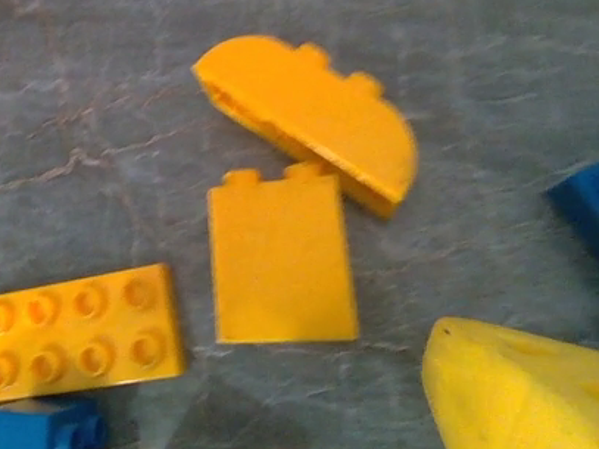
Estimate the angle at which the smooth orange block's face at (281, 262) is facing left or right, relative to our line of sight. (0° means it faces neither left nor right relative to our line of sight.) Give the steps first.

Normal (right, down, forward): [-0.07, -0.14, -0.99]
Result: 6 degrees left

